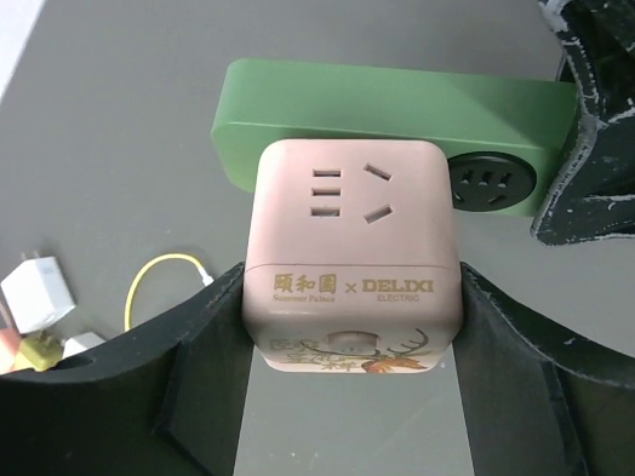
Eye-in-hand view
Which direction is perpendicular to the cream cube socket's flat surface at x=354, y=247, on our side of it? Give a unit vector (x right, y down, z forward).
(-0.05, -0.46, -0.89)
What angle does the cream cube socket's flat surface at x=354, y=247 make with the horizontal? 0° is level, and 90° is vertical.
41°
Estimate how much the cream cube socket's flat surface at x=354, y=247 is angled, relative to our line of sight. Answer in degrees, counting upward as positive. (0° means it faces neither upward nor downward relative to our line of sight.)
26
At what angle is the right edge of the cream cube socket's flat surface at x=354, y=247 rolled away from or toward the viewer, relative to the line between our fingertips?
away from the viewer by 2°
